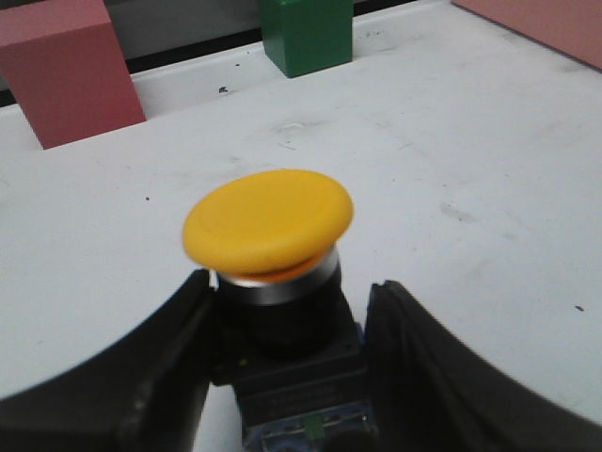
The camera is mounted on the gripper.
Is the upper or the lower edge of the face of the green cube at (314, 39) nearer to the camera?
The upper edge
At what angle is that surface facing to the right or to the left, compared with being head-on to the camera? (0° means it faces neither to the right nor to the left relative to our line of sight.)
To the right by 24°
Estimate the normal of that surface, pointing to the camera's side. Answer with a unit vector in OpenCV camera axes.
x=0.35, y=0.65, z=-0.67
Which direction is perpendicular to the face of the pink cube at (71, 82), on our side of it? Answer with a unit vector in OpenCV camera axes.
x=0.40, y=0.62, z=-0.67
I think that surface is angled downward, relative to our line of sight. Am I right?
Yes
